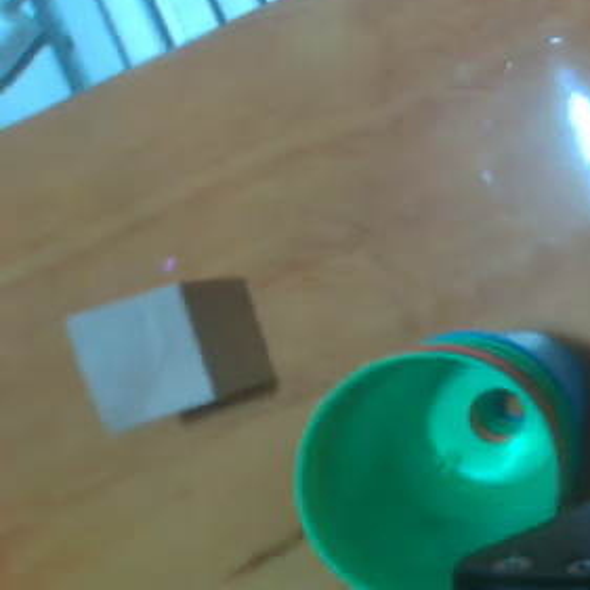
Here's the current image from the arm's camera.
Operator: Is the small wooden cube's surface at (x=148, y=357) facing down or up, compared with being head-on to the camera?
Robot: Down.
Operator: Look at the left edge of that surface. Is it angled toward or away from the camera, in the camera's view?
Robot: Away.
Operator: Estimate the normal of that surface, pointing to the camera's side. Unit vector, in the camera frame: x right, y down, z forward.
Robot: [-0.40, 0.11, -0.91]
